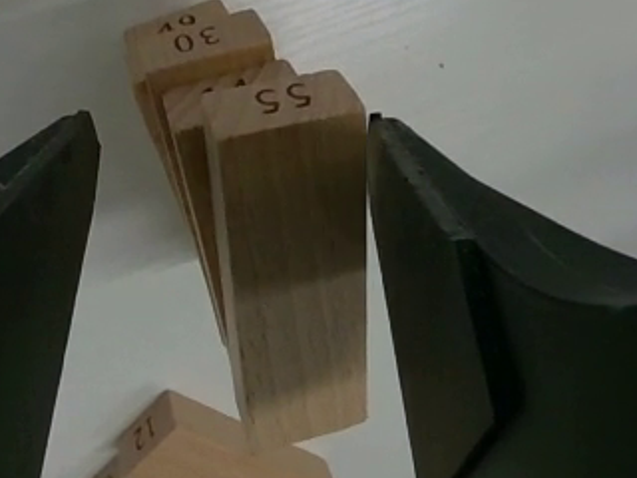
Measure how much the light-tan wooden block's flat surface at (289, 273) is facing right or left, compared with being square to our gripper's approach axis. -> Right by 16 degrees
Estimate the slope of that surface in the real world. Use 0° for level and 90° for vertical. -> 2 degrees
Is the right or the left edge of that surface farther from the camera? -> The right edge
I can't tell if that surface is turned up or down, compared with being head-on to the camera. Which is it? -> Down
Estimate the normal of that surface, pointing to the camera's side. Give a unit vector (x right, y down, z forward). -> (0.31, 0.59, -0.74)
